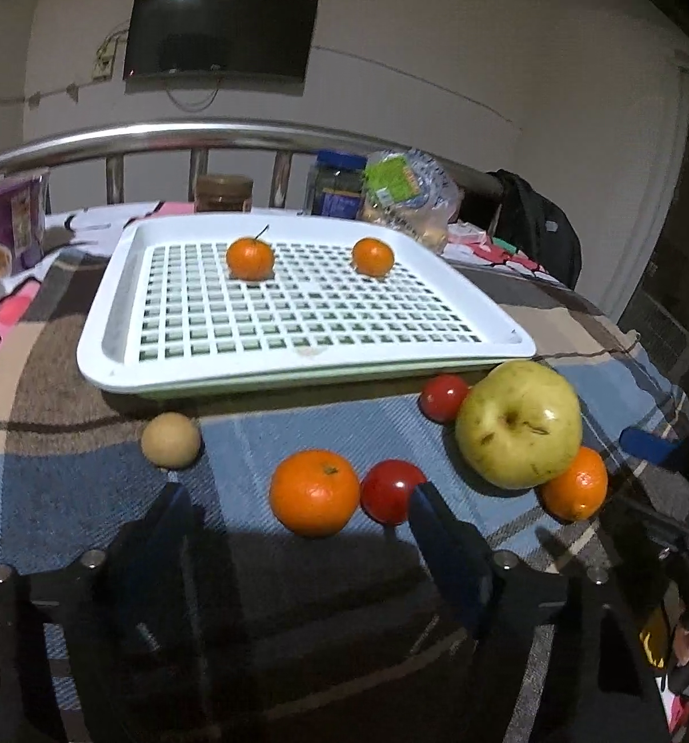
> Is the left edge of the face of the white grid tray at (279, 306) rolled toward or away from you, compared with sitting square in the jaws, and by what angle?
Toward by 8°
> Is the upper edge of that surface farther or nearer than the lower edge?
Farther
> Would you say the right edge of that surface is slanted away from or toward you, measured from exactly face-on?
Away
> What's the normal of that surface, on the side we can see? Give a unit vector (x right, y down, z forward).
[0.24, -0.75, -0.62]
